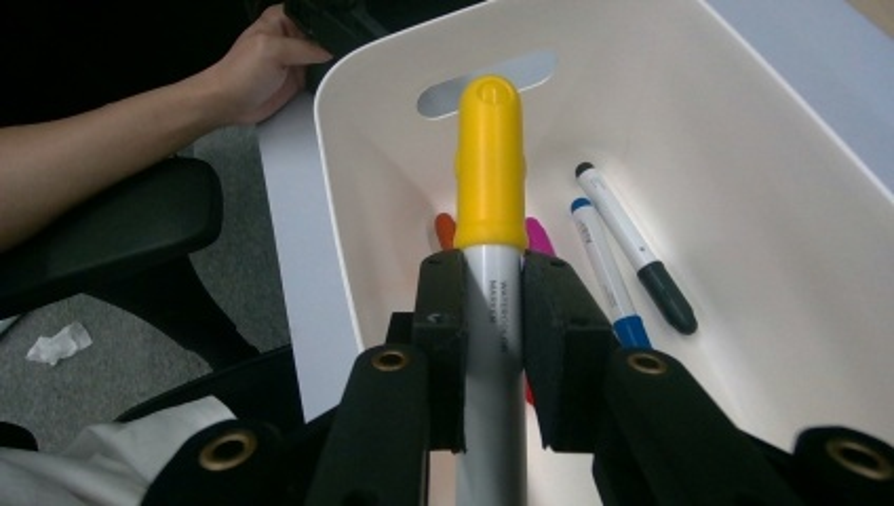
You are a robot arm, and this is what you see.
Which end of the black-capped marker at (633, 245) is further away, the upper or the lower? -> Upper.
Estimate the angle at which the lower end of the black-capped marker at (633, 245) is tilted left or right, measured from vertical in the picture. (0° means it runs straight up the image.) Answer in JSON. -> {"direction": "right", "degrees": 33}
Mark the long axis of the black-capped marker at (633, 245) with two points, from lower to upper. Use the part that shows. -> (691, 333) and (579, 164)
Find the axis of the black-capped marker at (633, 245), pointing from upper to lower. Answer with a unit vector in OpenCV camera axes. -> [0.35, 0.81, -0.47]
